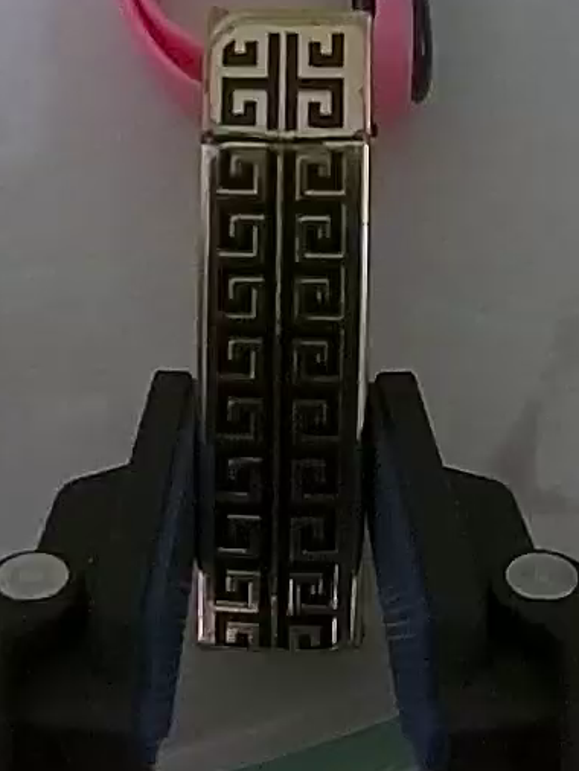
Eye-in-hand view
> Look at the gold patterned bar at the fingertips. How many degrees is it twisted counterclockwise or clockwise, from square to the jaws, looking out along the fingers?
CW by 2°
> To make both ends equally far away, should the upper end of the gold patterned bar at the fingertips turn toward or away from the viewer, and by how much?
turn it away from the viewer by 8°
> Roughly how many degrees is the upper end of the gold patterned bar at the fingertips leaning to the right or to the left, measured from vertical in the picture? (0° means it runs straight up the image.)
right by 2°
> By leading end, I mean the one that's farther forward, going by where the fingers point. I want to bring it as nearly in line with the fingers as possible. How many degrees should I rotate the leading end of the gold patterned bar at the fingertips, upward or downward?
turn it down by 71°
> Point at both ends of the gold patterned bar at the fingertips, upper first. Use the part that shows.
(290, 11) and (271, 648)
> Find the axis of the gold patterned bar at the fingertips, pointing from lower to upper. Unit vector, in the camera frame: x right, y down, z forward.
[0.03, -0.98, -0.18]
